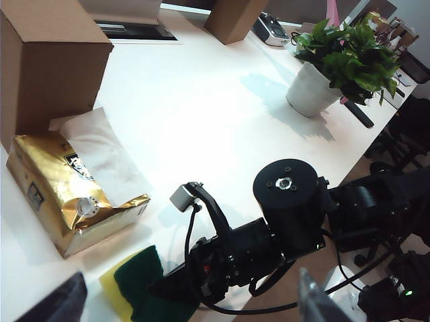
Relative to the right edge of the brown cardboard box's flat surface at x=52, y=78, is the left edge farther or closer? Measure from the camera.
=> closer
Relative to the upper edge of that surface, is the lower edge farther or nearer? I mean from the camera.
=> farther
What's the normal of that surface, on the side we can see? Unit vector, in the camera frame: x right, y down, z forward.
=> x=0.61, y=0.74, z=-0.27
